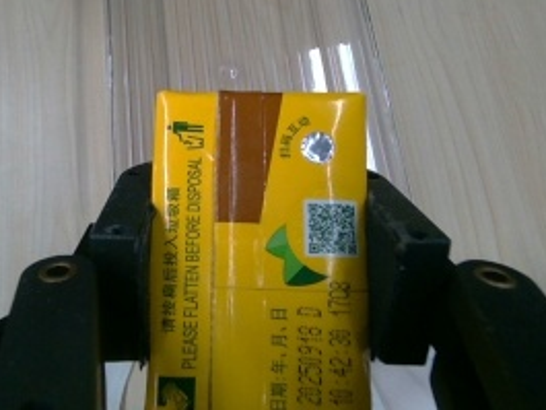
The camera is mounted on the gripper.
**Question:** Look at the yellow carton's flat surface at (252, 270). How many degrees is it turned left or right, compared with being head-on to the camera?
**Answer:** Right by 5 deg

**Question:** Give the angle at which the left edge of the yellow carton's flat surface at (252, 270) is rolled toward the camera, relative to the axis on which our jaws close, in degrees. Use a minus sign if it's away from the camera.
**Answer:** -1

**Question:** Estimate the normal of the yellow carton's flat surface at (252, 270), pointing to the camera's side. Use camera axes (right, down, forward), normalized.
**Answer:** (0.14, 0.01, -0.99)

